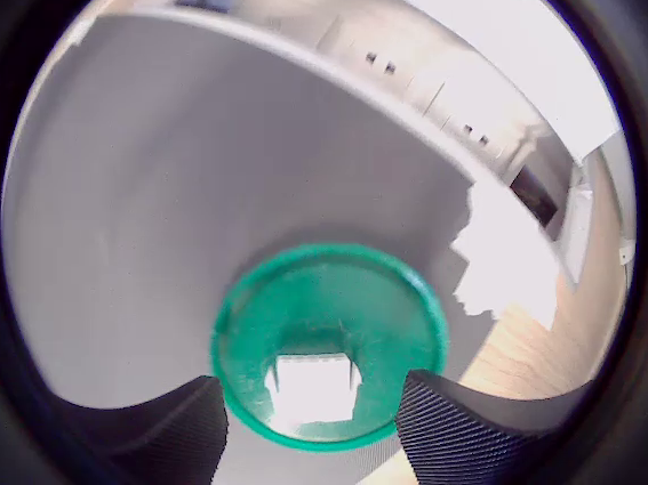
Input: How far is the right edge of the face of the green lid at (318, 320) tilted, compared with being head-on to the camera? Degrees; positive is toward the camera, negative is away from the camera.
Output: -6
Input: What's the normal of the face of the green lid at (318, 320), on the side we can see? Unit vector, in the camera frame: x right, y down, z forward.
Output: (0.11, -0.02, -0.99)
